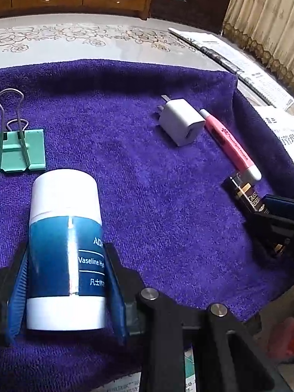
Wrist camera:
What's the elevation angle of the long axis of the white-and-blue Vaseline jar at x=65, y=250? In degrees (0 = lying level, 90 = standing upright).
2°
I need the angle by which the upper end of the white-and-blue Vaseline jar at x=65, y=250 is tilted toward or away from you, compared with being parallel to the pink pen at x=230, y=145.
1° away from me
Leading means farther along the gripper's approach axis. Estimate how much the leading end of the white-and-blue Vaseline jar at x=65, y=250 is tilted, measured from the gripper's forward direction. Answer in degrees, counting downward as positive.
-44
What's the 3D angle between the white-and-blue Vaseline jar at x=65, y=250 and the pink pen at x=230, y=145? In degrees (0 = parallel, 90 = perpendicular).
19°
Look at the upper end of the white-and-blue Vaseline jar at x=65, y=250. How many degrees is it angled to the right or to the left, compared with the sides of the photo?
1° to the left
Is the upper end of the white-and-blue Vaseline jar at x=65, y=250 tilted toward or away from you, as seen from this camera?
Away from me
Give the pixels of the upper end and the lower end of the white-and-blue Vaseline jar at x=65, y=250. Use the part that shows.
x=63, y=169 and x=67, y=331
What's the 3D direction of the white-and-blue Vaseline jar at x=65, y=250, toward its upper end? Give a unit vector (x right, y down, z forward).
x=-0.19, y=-0.88, z=0.44
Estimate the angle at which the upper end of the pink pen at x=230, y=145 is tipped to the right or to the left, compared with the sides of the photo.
38° to the left
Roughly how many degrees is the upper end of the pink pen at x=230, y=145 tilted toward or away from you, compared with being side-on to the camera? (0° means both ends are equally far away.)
16° away from me
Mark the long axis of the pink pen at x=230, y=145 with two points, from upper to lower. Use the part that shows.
x=200, y=110 and x=257, y=182
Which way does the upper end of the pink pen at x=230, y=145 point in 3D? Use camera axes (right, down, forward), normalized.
x=-0.49, y=-0.81, z=0.31
